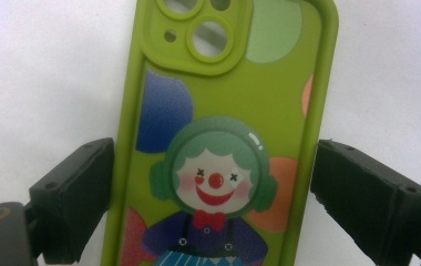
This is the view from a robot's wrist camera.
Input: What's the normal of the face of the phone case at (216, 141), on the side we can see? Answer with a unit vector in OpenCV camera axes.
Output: x=0.15, y=0.07, z=-0.99
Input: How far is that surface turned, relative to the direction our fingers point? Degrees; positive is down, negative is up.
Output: -14
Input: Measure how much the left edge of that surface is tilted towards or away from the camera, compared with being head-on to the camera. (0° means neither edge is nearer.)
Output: Towards the camera by 10 deg
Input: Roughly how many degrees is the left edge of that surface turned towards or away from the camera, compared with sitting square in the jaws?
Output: Towards the camera by 4 deg
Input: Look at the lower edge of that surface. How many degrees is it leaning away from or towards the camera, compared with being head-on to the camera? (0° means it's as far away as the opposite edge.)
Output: Away from the camera by 6 deg
